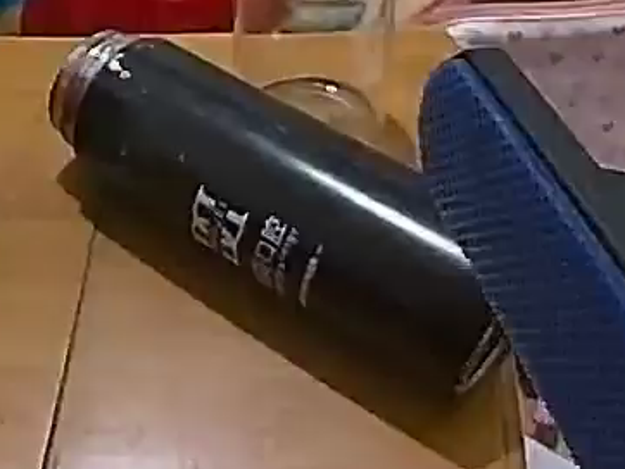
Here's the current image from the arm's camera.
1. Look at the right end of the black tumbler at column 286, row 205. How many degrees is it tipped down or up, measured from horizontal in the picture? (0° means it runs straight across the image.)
34° down
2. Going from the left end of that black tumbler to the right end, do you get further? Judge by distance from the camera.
no
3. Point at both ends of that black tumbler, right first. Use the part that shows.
column 506, row 347 and column 67, row 54
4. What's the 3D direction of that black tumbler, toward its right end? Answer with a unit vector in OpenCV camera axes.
[0.77, 0.54, -0.34]
